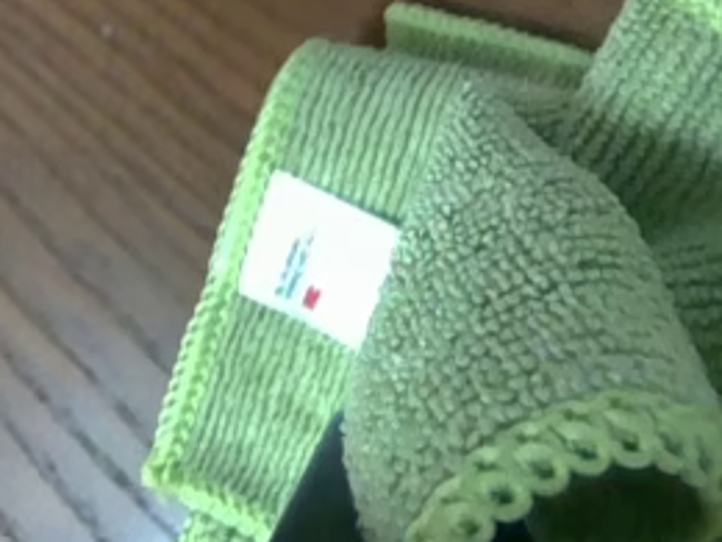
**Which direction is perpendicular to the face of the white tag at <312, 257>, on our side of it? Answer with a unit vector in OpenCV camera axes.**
(-0.39, 0.13, -0.91)

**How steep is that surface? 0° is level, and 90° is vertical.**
9 degrees

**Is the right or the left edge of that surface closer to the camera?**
Right

